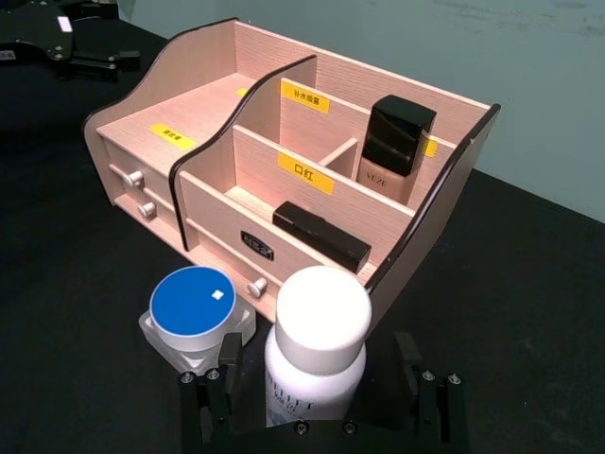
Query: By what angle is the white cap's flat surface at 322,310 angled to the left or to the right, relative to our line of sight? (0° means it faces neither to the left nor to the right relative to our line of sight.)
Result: 5 deg right
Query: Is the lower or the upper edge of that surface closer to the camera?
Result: Lower
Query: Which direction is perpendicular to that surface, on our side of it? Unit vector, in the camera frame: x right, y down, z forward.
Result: [0.04, -0.66, -0.75]
